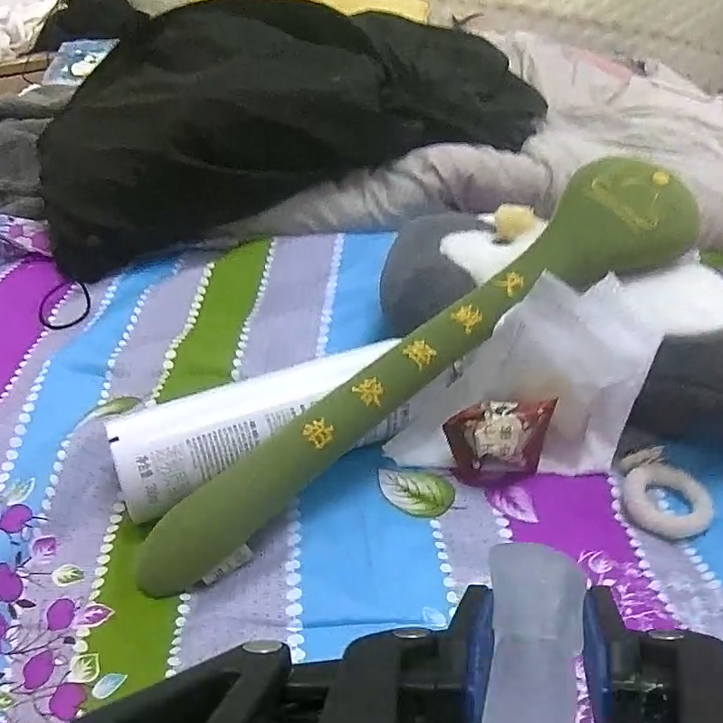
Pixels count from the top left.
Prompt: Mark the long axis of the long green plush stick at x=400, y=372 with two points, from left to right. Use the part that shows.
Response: x=141, y=590 and x=676, y=172

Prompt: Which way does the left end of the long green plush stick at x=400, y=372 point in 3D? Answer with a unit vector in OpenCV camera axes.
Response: x=-0.76, y=0.57, z=-0.31

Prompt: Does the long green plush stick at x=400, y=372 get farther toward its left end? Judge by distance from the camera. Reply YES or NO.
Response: NO

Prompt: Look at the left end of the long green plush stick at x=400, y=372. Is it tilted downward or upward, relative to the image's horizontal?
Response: down

